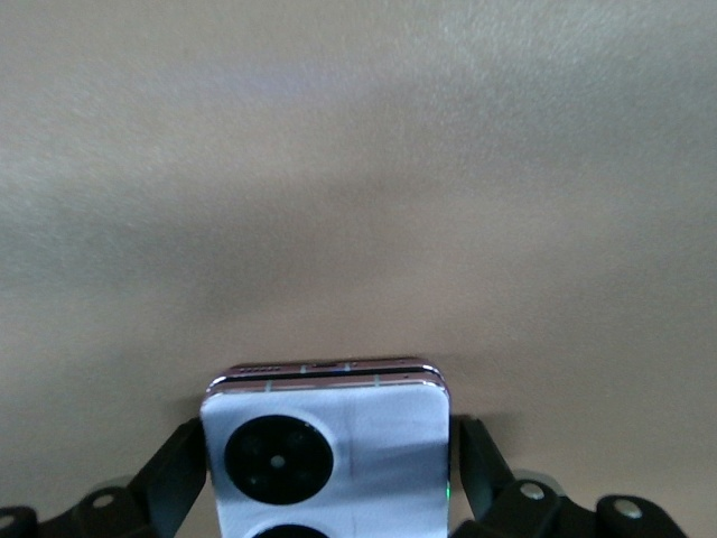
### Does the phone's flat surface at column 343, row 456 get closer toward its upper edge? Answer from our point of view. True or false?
True

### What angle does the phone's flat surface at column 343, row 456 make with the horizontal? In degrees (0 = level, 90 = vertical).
4°

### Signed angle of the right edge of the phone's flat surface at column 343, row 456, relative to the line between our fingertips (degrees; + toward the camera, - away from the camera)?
-2

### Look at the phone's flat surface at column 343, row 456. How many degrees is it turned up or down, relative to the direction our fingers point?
6° down

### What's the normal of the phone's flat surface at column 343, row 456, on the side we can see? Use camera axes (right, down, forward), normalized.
(0.04, 0.21, -0.98)

